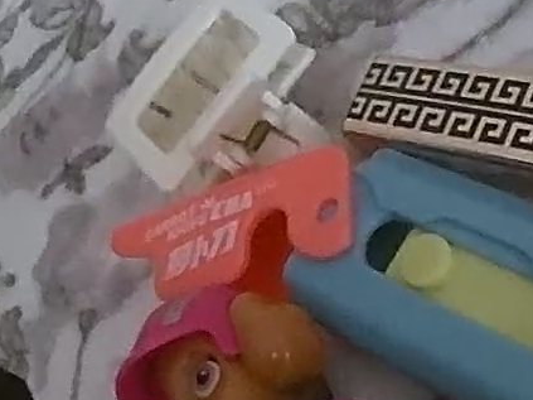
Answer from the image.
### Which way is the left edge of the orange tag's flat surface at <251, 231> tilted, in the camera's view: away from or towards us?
away from us

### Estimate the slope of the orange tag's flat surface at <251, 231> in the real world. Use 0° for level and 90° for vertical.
12 deg

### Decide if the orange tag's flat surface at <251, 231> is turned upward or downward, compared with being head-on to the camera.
upward

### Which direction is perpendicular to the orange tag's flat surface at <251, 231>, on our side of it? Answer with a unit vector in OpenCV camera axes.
x=-0.54, y=-0.58, z=-0.62

